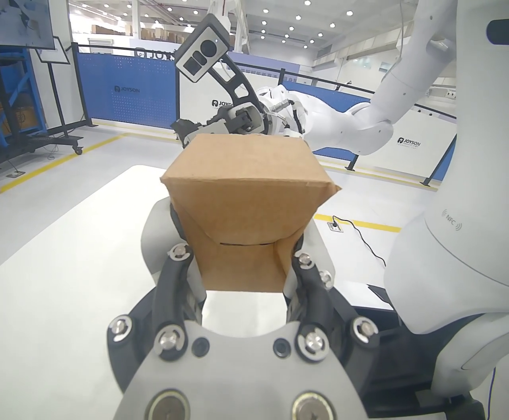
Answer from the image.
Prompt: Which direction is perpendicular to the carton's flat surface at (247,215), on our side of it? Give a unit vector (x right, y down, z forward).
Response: x=0.03, y=0.64, z=-0.77

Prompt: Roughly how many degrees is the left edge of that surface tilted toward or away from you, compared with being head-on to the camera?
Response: 0°

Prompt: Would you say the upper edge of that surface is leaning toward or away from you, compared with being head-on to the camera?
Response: toward

